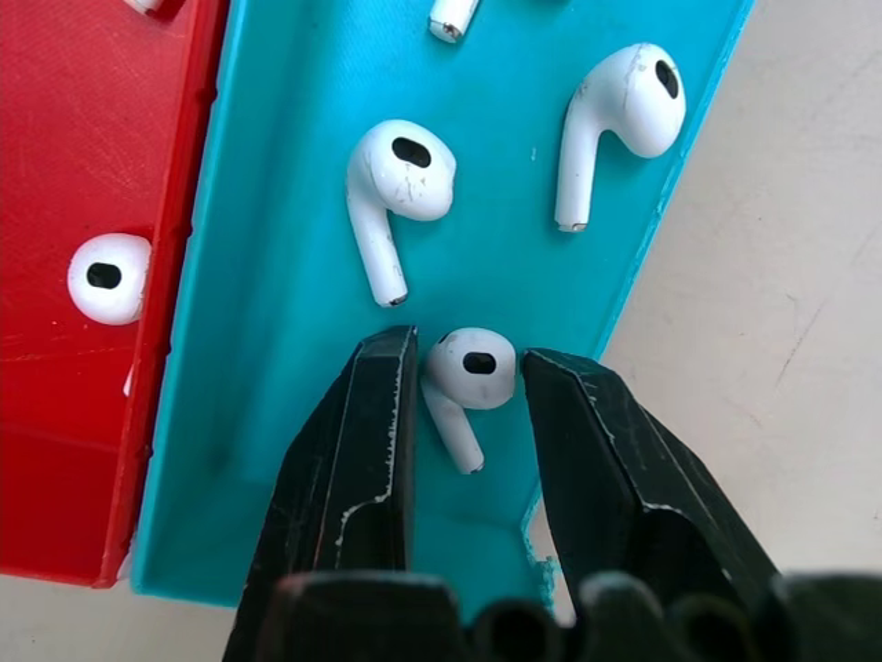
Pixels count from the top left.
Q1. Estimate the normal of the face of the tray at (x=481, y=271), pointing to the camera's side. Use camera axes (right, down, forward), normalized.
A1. [0.10, 0.30, -0.95]

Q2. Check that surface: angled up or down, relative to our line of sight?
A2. down

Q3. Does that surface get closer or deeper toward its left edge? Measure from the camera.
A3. closer

